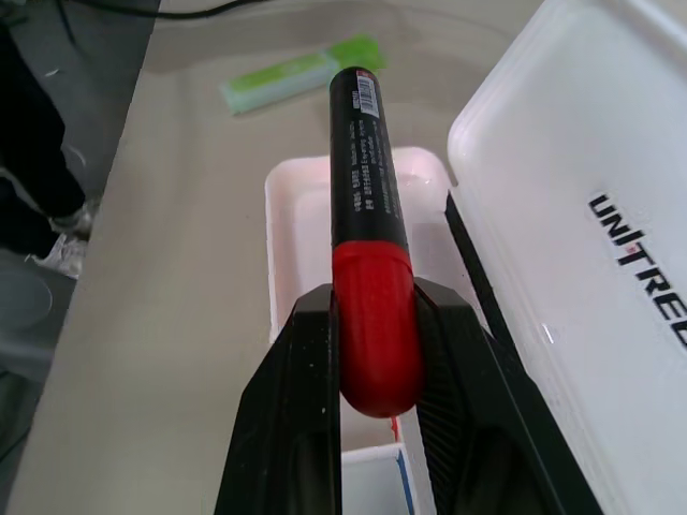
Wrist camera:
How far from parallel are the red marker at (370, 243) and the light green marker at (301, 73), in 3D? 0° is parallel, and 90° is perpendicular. 64 deg
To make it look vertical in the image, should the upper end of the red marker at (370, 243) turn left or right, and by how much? Turn it right by 6 deg
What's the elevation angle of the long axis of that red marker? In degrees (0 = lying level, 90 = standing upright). 6 deg
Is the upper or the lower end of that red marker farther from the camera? The upper end
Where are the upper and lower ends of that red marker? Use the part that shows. (351, 68) and (388, 416)
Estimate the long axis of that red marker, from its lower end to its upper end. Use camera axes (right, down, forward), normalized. [-0.04, -0.76, 0.65]
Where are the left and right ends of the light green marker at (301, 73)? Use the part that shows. (226, 102) and (379, 43)
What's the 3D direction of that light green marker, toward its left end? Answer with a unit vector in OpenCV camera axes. [-0.88, 0.44, -0.21]
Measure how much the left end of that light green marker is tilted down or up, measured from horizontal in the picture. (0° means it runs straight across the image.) Down by 21 deg
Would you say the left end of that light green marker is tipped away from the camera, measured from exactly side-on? No
